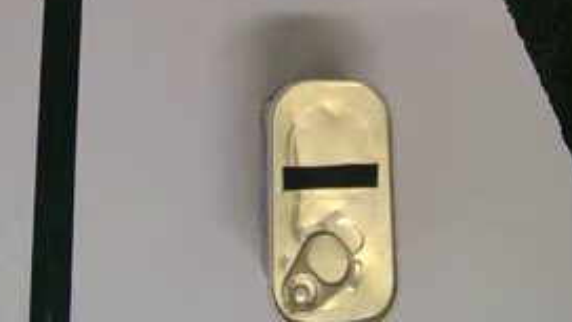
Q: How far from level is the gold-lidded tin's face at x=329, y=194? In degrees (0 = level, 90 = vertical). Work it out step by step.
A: Normal (right, down, forward): (0.13, 0.09, -0.99)
Up: (0.16, 0.08, -0.98)
Result: 2°.
